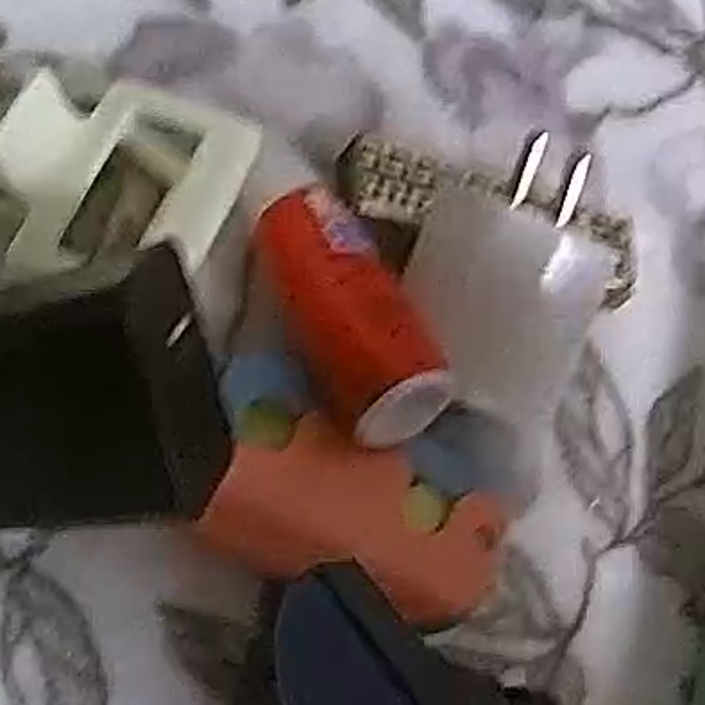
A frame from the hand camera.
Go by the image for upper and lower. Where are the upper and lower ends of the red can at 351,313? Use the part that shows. 289,192 and 409,437
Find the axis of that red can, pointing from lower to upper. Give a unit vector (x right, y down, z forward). [-0.40, -0.81, 0.43]
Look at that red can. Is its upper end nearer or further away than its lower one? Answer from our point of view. Further away.
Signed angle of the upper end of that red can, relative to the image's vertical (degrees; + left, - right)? 26
